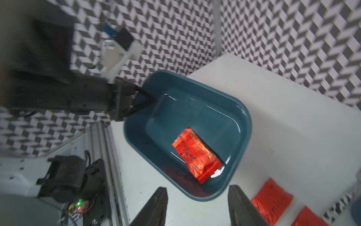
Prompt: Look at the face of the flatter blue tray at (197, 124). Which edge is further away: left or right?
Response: the left edge

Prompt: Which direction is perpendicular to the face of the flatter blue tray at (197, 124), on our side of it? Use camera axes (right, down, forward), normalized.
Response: (-0.38, -0.33, -0.86)

